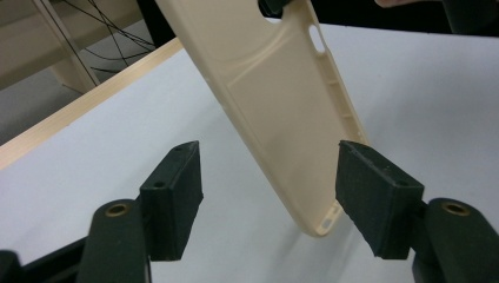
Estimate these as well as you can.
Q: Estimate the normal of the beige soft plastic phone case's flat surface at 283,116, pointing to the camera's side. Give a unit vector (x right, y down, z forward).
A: (0.62, -0.04, -0.79)
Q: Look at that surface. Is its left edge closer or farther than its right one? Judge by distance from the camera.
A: Closer
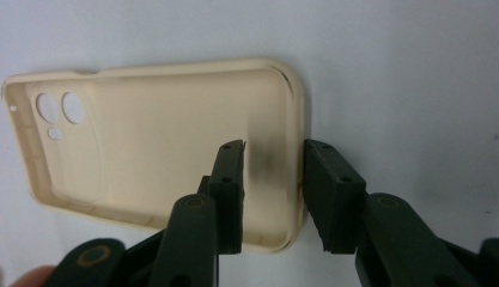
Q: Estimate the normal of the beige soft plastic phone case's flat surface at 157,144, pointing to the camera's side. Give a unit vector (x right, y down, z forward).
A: (-0.34, 0.27, -0.90)
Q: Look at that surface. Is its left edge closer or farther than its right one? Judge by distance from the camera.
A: Farther
